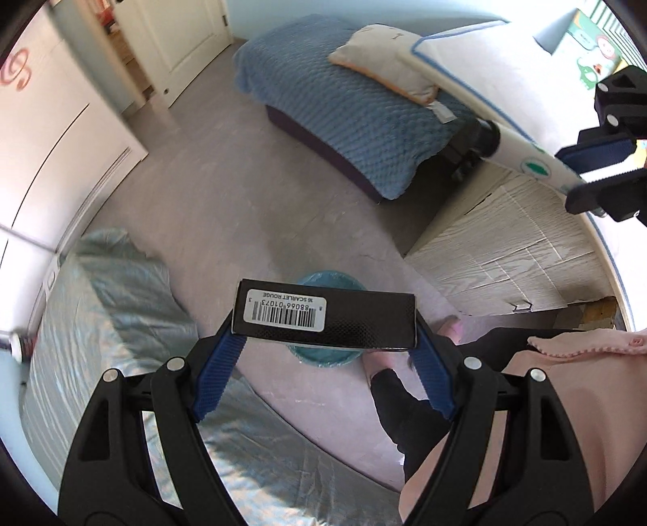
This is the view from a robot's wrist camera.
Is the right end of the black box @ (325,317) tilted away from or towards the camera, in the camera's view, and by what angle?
0°.

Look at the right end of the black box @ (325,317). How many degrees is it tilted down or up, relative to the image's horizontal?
Down by 6°.

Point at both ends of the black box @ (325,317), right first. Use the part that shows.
(417,324) and (234,305)

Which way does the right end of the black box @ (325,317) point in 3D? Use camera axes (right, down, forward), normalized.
x=0.99, y=0.10, z=-0.04

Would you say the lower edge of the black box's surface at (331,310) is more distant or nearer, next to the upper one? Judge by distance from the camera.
Nearer.

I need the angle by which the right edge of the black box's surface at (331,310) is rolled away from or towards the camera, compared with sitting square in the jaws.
0°.

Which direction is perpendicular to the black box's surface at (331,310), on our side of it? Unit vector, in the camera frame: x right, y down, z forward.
x=0.00, y=-0.37, z=-0.93

